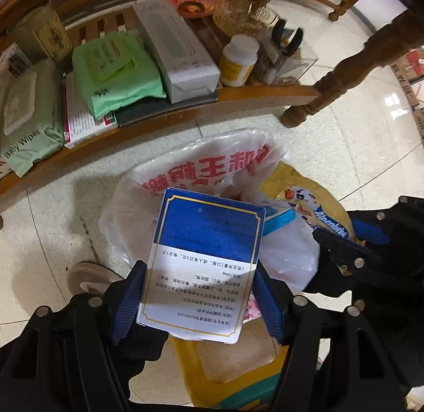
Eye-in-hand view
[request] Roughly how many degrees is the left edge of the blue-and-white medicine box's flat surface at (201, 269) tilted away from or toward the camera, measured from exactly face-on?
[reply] 0°.
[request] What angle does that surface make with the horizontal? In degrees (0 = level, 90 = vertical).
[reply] 14°.
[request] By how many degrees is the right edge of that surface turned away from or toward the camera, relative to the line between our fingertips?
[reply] Toward by 1°.
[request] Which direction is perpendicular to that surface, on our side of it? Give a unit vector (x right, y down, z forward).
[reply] [0.06, -0.21, -0.97]
